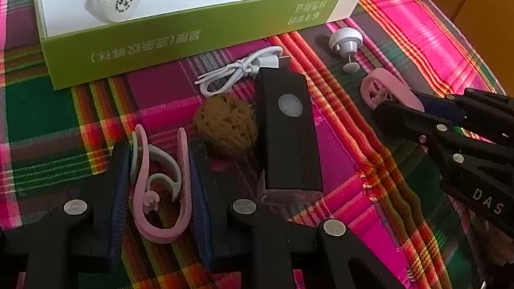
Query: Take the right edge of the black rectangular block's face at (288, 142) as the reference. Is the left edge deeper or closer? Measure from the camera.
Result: closer
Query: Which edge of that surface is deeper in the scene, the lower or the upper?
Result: the upper edge
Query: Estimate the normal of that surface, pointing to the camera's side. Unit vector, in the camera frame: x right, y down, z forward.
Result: [0.37, -0.44, -0.82]
